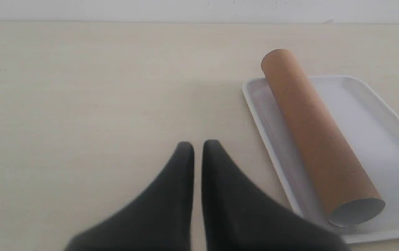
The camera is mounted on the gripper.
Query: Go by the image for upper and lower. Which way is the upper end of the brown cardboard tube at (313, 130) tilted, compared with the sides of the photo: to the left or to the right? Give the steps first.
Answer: Ends: upper (273, 50); lower (360, 223)
Result: left
